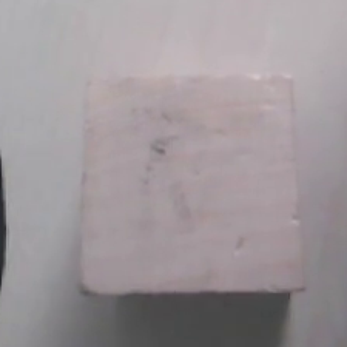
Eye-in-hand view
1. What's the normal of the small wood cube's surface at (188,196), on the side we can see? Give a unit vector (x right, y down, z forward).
[-0.10, -0.15, -0.98]
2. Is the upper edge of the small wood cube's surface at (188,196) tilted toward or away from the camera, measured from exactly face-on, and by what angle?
7 deg away
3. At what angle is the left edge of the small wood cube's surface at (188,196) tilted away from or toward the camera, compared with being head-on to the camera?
5 deg away
